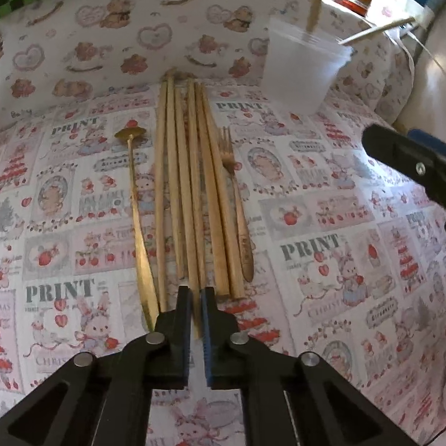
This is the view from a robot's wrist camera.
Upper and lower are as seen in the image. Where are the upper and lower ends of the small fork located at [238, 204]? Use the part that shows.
[221, 127] and [250, 282]
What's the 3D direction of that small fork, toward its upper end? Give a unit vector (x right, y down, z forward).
[-0.12, -0.88, 0.46]
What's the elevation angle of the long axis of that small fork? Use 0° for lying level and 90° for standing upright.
0 degrees.
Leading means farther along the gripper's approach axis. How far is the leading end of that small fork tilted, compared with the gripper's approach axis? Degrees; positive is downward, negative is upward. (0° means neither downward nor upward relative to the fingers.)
-49
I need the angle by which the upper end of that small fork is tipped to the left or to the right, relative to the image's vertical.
Left by 11 degrees.
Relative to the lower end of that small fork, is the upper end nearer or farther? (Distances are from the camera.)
Farther.
